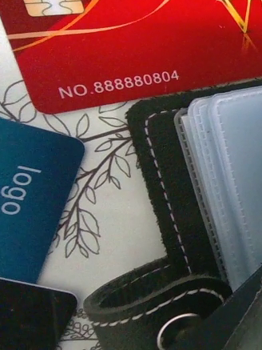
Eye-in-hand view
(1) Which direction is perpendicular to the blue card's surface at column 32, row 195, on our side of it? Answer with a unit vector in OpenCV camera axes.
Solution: x=-0.08, y=0.09, z=-0.99
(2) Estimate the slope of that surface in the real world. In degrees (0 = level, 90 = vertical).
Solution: 0 deg
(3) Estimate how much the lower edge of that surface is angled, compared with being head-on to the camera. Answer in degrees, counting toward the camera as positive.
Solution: -8
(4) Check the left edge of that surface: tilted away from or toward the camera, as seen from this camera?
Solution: Away from the camera
